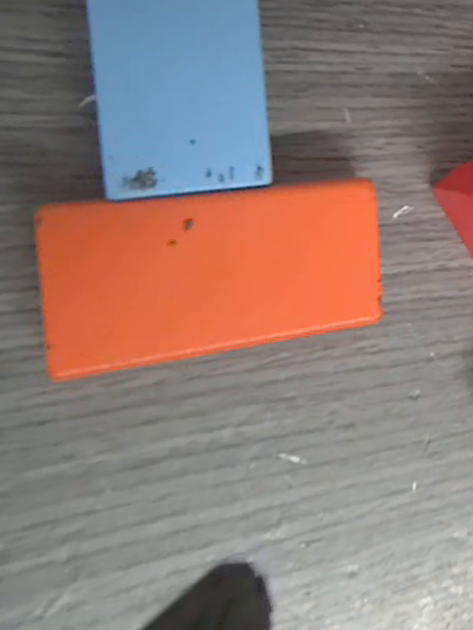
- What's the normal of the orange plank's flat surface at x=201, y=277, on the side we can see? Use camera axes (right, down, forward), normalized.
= [0.11, 0.17, -0.98]
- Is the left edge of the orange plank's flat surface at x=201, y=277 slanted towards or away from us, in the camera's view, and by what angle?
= towards by 4 degrees
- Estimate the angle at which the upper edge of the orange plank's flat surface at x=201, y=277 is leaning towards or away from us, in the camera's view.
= towards by 8 degrees
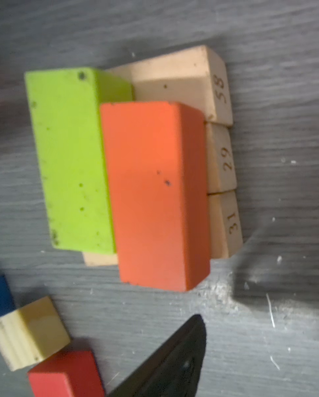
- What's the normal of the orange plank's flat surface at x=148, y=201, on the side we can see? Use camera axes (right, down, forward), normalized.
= [-0.66, 0.14, -0.74]
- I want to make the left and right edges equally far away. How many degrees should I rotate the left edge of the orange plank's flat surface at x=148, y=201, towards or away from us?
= turn it towards us by 43 degrees
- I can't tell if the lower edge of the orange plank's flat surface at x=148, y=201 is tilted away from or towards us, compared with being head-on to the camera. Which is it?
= away
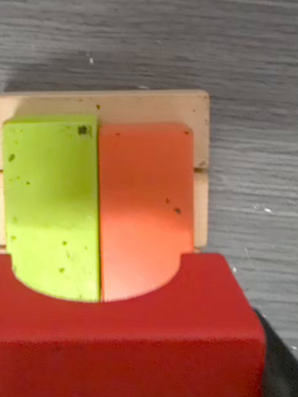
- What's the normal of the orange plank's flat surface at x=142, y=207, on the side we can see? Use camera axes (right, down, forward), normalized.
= [0.05, 0.31, -0.95]
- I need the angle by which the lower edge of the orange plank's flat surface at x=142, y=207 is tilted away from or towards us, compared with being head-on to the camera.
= away by 19 degrees
